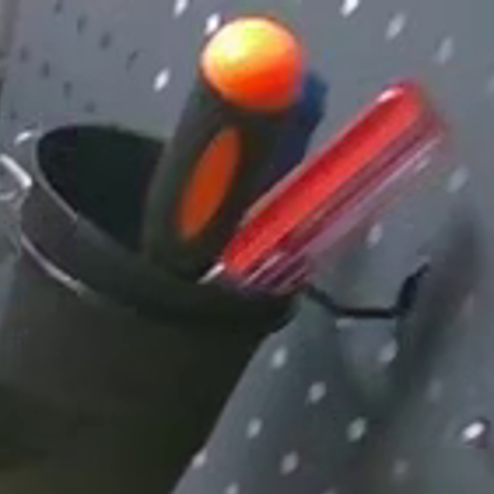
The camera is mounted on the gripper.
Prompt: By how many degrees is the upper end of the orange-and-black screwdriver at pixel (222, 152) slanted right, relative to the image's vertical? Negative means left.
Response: 25

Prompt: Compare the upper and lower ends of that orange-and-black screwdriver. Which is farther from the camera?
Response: Lower.

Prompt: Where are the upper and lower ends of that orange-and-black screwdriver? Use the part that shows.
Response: (281, 25) and (168, 269)

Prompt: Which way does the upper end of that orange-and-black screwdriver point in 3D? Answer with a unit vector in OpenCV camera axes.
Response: (0.37, -0.69, -0.62)

